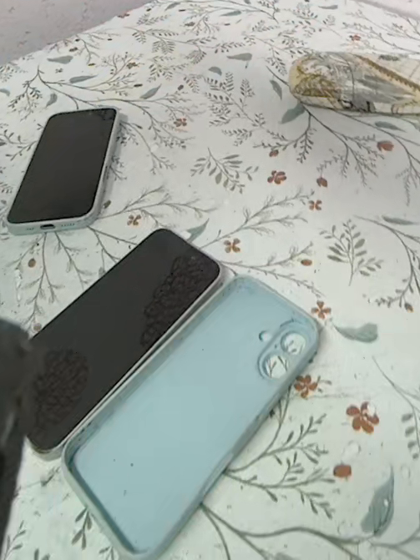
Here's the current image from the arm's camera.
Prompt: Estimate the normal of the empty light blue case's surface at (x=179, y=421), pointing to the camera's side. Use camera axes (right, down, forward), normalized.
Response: (-0.13, -0.66, -0.74)

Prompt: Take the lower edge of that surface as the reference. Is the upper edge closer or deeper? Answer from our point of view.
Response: Deeper.

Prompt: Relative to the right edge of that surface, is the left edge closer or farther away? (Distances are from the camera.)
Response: Farther away.

